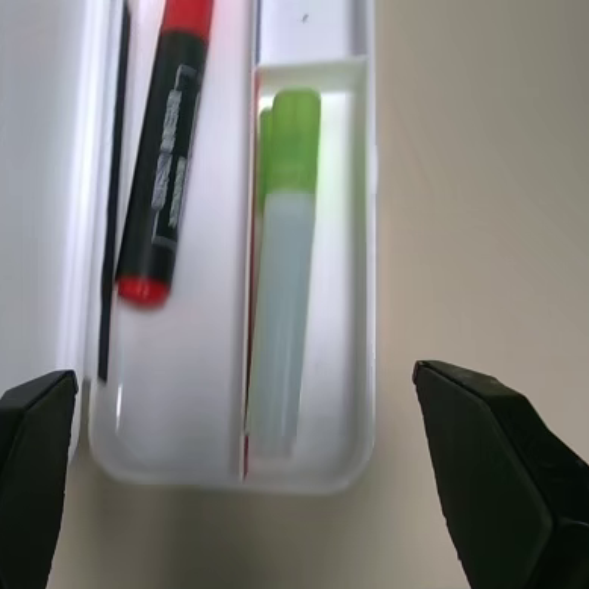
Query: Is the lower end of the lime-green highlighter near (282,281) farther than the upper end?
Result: Nope
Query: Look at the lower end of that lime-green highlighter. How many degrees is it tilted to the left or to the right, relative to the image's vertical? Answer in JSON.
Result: {"direction": "left", "degrees": 5}
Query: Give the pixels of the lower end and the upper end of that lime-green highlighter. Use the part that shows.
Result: (268,457) and (297,89)
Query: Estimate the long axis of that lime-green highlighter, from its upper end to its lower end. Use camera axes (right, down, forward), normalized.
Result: [-0.07, 0.99, -0.13]
